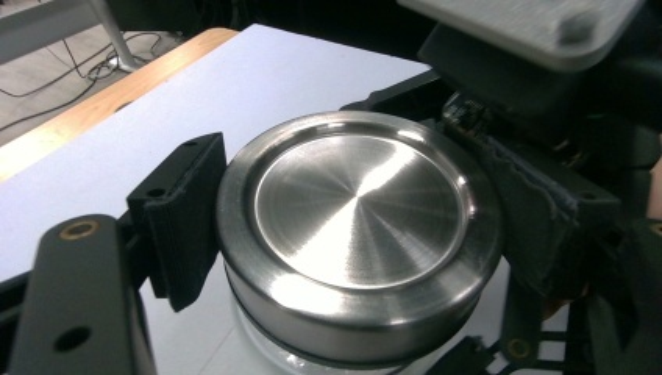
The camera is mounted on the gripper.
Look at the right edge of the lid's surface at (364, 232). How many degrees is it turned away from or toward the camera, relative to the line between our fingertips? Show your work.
Normal (right, down, forward): (0.00, -0.66, -0.76)
Line between the fingertips: (1.00, 0.00, 0.00)
Result: 0 degrees
